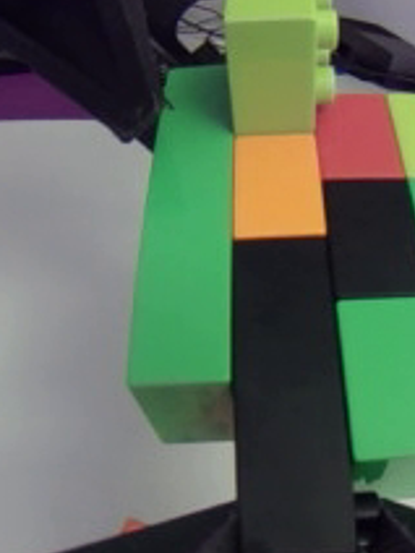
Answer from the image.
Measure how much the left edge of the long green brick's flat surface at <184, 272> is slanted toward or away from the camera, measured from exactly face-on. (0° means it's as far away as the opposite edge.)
12° away from the camera
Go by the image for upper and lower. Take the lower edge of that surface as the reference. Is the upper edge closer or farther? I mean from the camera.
Farther
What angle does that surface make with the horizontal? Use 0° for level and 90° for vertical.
27°
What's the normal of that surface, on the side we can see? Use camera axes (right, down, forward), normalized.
(-0.14, -0.52, -0.84)
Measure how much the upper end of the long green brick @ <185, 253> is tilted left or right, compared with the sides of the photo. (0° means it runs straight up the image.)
4° right
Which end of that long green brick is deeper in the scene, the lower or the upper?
The upper end
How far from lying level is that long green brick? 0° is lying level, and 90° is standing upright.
22°
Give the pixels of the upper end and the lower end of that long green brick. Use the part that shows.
<201, 65> and <178, 442>
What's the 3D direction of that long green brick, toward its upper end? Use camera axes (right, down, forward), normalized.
(0.02, -0.86, 0.52)
